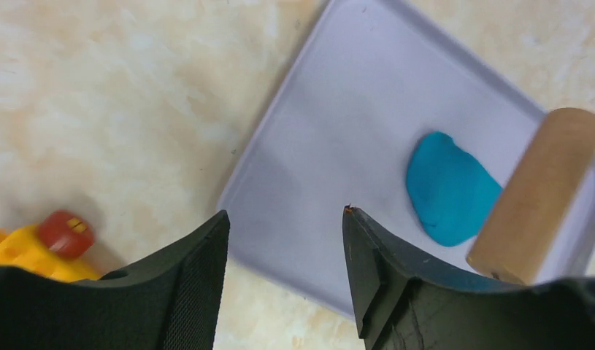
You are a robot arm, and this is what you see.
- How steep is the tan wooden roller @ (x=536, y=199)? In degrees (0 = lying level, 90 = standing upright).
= 1 degree
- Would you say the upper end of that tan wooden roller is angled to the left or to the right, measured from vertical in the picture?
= right
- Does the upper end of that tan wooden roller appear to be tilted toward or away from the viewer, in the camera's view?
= away
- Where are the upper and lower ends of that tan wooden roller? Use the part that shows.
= (x=576, y=108) and (x=499, y=282)
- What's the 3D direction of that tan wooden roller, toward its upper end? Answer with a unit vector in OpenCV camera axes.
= [0.48, -0.87, 0.13]
